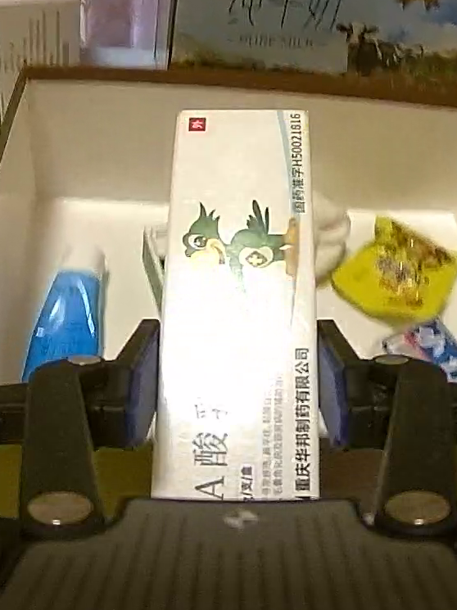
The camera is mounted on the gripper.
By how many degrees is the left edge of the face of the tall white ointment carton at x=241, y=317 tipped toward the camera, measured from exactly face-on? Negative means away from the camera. -1
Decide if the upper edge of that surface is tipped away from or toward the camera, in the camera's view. Away from the camera
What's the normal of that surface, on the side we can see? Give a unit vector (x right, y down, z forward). x=-0.04, y=-0.30, z=-0.95
